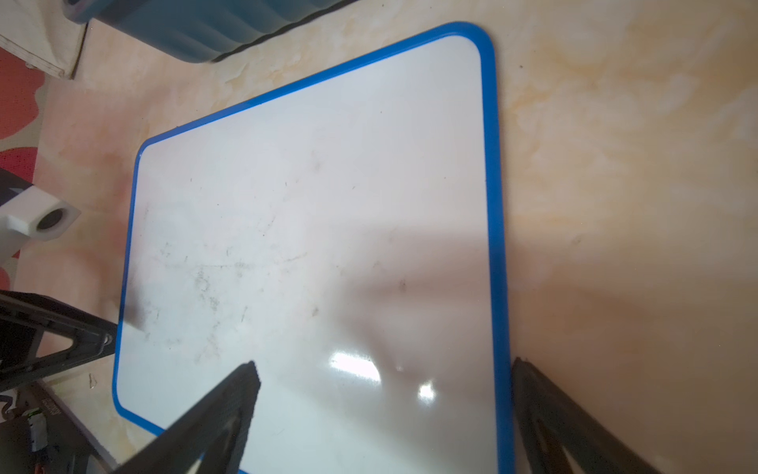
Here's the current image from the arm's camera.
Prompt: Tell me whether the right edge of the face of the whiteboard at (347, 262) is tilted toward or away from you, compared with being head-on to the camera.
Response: Toward me.

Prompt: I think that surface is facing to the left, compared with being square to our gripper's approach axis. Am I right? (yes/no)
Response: Yes.

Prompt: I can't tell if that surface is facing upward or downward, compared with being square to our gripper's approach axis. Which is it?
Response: Upward.

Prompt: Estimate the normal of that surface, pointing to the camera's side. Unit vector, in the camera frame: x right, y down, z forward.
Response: x=-0.44, y=-0.09, z=-0.89

